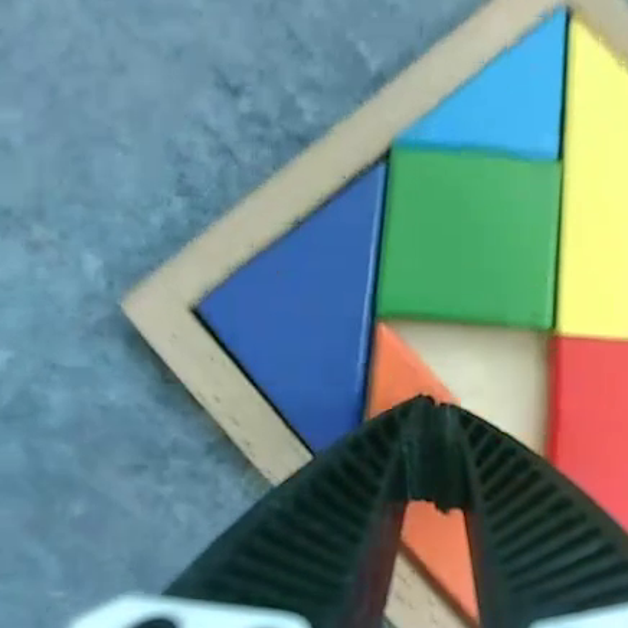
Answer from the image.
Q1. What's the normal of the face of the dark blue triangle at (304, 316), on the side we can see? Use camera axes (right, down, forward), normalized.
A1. x=-0.16, y=-0.04, z=-0.99

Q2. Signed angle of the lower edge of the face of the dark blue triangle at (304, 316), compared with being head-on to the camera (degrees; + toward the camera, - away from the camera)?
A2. 2

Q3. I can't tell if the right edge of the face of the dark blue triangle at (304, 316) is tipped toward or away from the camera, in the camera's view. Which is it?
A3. toward

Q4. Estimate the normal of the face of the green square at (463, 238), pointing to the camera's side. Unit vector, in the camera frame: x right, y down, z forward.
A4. x=-0.18, y=-0.07, z=-0.98

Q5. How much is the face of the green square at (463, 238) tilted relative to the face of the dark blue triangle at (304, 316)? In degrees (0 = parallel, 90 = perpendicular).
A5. 2°

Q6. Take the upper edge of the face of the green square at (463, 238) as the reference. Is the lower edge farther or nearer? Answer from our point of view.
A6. nearer

